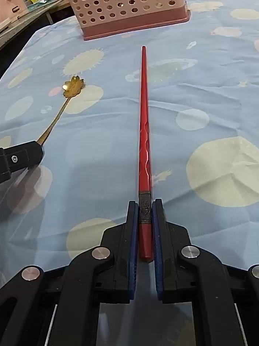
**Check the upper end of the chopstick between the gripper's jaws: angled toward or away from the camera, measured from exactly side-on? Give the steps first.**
Ends: upper (143,46); lower (146,262)
Axis, lower to upper (right, down, forward): (0.03, -0.81, 0.59)
Result: Away.

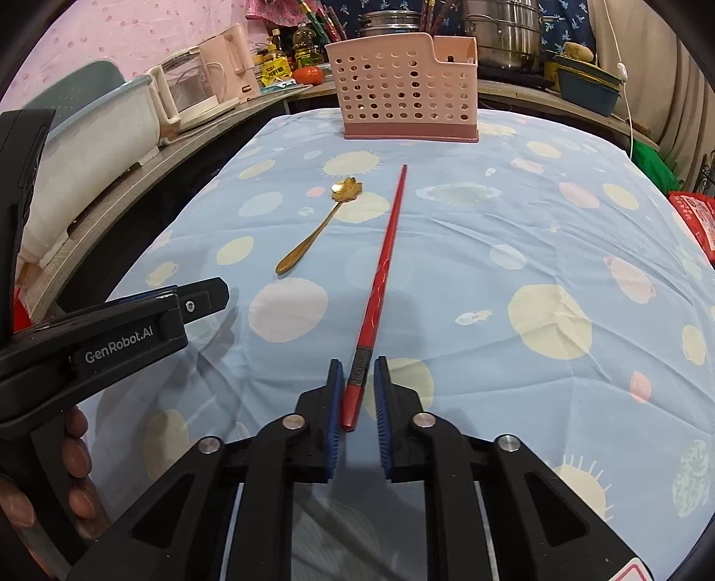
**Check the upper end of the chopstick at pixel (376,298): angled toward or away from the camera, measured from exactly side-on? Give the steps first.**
Ends: upper (405,164); lower (344,431)
Axis, lower to upper (right, down, forward): (0.22, -0.75, 0.62)
Result: Away.

